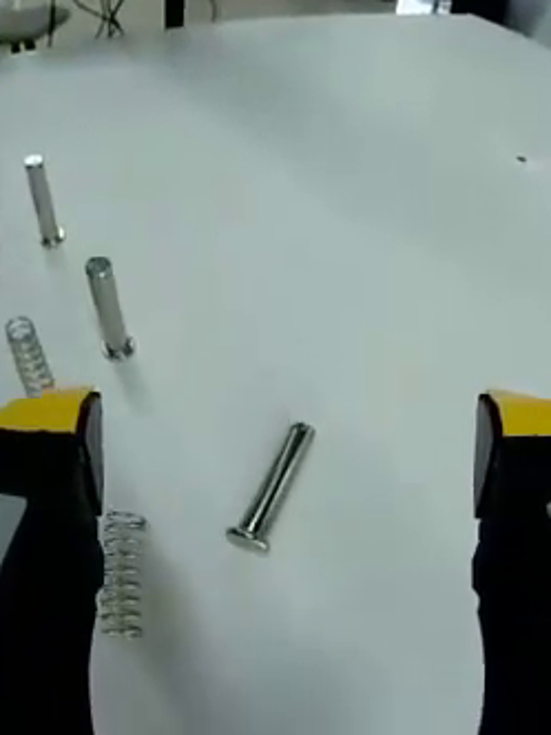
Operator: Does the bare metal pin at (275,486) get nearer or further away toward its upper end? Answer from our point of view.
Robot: further away
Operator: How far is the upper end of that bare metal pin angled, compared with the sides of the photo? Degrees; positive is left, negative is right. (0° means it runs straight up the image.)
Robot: -26
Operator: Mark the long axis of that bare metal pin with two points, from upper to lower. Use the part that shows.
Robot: (304,423) and (244,547)
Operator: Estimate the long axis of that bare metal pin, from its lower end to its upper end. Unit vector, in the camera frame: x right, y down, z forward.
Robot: [0.39, -0.76, 0.51]
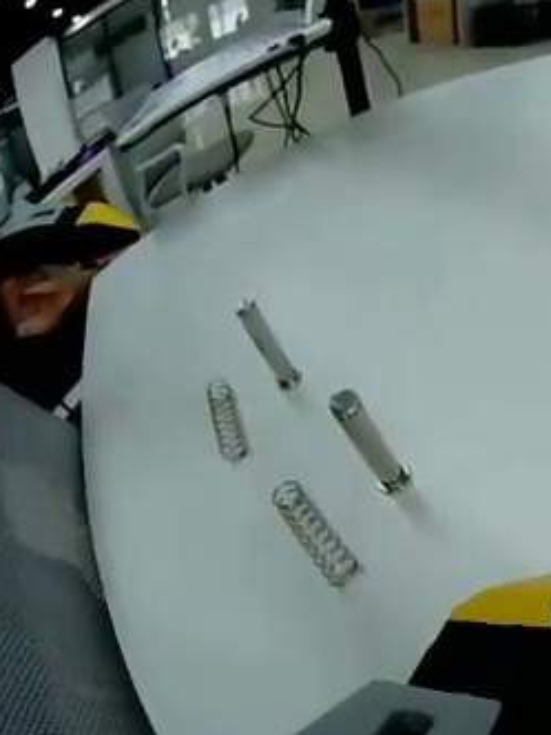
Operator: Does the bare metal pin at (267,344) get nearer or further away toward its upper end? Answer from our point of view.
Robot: nearer
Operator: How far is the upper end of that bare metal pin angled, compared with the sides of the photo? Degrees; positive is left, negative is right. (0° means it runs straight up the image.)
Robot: 32
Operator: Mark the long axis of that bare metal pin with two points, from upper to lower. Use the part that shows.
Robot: (242,301) and (294,385)
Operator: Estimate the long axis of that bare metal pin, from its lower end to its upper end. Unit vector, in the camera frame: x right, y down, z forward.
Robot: [-0.46, -0.63, -0.63]
